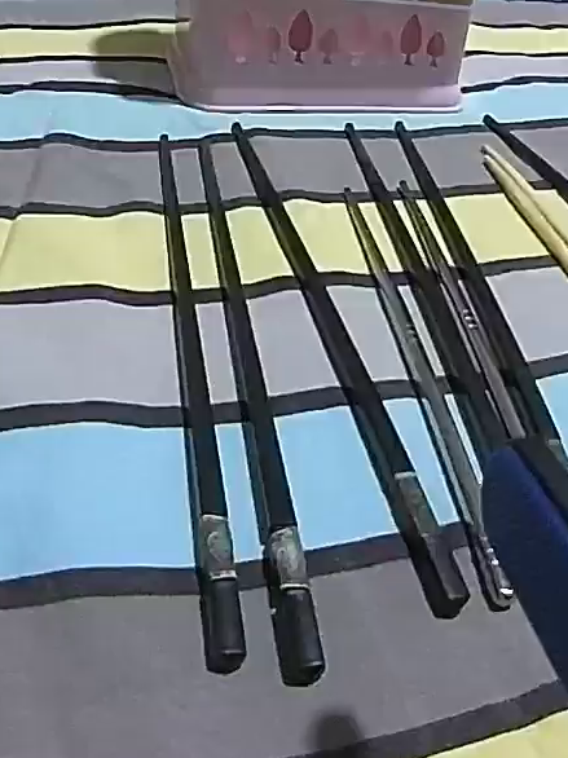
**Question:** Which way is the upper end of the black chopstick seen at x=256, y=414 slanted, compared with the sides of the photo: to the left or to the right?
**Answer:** Left

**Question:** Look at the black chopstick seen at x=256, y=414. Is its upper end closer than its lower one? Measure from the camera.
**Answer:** No

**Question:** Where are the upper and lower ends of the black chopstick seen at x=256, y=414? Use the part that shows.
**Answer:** x=202, y=142 and x=306, y=684

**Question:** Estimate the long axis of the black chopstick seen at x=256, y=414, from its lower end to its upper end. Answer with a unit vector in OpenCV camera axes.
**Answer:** [-0.17, -0.69, 0.70]

